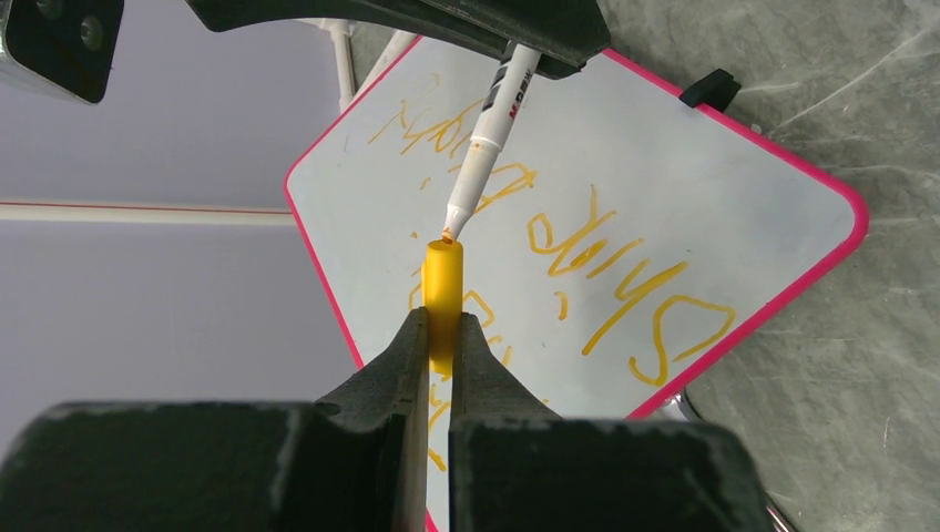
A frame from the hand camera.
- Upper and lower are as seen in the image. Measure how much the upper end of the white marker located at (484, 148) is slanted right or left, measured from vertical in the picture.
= right by 22°
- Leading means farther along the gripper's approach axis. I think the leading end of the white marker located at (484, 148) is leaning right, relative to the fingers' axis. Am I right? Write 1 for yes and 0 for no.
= 1
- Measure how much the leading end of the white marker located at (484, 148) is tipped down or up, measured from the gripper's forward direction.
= up by 36°
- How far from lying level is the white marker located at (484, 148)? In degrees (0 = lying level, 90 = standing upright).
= 22°
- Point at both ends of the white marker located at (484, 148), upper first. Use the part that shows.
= (525, 46) and (447, 241)
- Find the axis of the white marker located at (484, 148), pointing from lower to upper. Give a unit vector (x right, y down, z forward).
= x=0.37, y=-0.93, z=0.05
